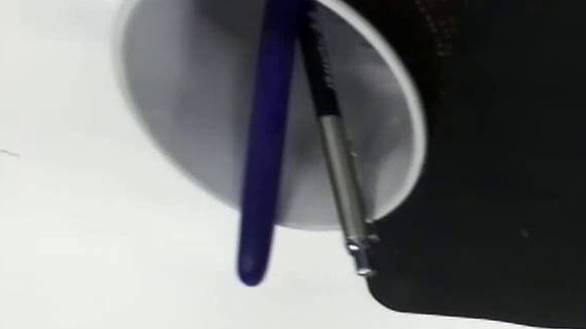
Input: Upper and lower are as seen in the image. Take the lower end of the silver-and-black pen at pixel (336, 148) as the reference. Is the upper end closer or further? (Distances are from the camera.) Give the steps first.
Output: Ends: upper (302, 6); lower (367, 276)
Axis, lower to upper (right, down, forward): (-0.13, -0.84, 0.53)
Result: further
